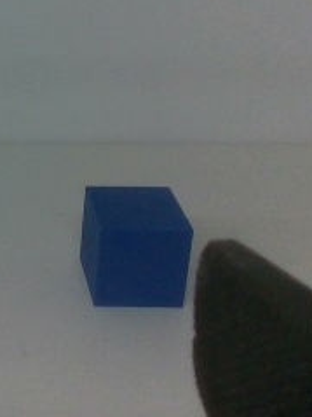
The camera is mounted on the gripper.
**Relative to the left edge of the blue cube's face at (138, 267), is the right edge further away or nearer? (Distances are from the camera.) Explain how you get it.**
Normal (right, down, forward): x=0.20, y=0.49, z=-0.85
Result: further away

